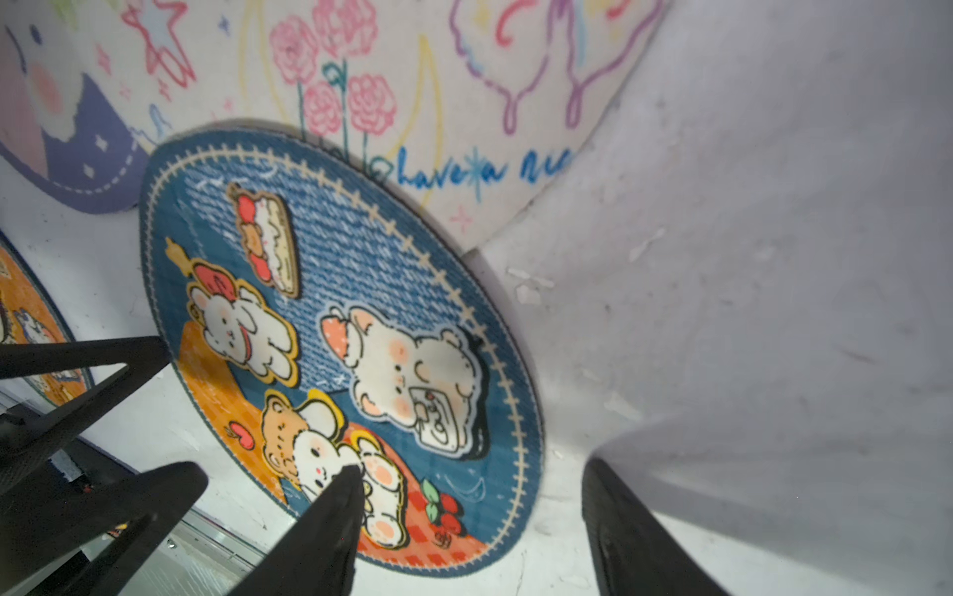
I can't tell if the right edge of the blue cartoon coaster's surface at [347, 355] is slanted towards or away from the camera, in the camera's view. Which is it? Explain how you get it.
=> Normal (right, down, forward): [-0.33, 0.42, -0.85]
Result: Towards
